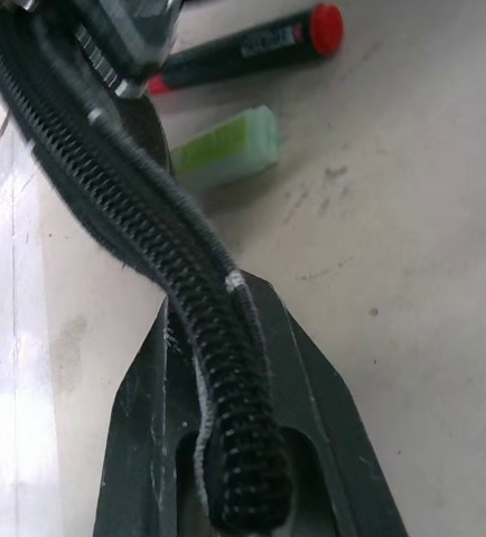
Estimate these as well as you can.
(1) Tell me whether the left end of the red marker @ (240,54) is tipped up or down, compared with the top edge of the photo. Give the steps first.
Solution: Ends: left (148,82); right (343,24)
Result: Down.
